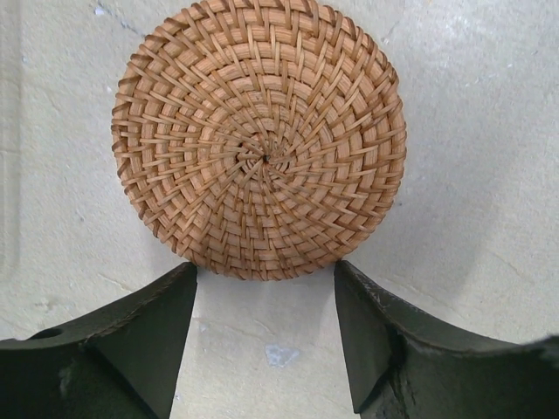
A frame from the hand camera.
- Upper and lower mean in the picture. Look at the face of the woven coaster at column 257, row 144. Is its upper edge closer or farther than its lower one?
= Closer
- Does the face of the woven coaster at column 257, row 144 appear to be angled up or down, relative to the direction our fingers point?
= Up
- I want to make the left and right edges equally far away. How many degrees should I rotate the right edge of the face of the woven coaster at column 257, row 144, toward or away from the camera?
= Turn it away from the camera by 5°
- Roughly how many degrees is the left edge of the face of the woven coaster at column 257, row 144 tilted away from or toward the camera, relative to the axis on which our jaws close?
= Away from the camera by 2°
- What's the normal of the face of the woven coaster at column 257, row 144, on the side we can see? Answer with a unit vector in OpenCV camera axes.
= (-0.03, 0.33, -0.94)
